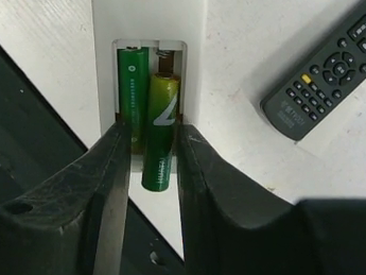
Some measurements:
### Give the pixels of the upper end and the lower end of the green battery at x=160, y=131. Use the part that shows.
x=165, y=73 and x=155, y=191

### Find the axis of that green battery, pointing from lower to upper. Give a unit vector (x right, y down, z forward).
(0.10, -0.87, -0.48)

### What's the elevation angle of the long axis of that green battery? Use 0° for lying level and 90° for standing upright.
1°

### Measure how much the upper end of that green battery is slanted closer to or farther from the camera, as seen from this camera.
29° closer to the camera

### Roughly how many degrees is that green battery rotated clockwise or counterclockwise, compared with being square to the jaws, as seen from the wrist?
5° clockwise

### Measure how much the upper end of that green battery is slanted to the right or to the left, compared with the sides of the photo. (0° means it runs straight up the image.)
5° to the right

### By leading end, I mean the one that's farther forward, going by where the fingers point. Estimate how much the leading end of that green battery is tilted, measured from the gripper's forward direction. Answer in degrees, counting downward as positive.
-61

